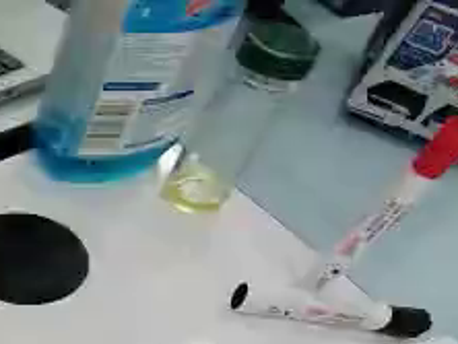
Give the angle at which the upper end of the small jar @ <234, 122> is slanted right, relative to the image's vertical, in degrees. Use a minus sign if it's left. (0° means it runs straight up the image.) 29
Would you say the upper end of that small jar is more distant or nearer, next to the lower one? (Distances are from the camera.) nearer
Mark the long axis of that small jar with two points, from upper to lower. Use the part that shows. <289, 23> and <183, 210>
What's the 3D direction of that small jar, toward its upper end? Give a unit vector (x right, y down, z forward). (0.37, -0.76, -0.54)
